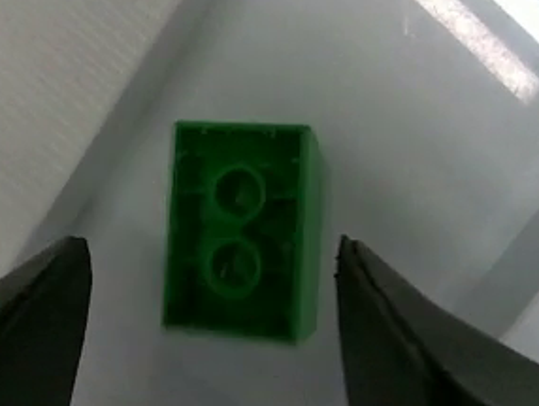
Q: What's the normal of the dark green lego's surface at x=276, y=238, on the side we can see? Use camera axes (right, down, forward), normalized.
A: x=-0.05, y=0.17, z=-0.99
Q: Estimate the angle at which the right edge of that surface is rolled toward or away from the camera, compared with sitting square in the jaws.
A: toward by 5°
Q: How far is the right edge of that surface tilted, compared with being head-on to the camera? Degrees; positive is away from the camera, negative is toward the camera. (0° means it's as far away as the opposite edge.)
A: -2
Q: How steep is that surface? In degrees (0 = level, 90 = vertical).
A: 5°
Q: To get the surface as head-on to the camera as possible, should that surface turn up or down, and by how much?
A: turn it up by 12°
